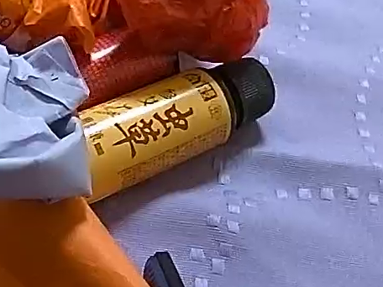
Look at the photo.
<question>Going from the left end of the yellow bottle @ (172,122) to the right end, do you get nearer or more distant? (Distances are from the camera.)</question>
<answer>More distant</answer>
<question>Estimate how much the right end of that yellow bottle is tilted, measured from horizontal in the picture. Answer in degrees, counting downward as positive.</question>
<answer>-26</answer>
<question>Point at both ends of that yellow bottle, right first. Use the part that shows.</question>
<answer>(269,74) and (74,168)</answer>
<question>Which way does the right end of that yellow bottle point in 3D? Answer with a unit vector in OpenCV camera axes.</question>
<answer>[0.78, -0.39, 0.49]</answer>
